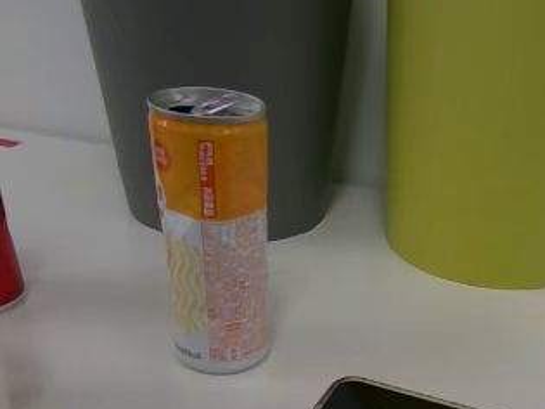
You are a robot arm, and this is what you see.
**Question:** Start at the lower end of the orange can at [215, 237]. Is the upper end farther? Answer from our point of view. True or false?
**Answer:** false

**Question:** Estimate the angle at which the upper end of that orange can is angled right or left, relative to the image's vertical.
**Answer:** 5 degrees left

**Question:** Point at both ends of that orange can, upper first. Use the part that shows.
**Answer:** [202, 87] and [228, 372]

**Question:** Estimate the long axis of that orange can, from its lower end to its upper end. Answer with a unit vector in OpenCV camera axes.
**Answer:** [-0.01, -0.94, -0.35]

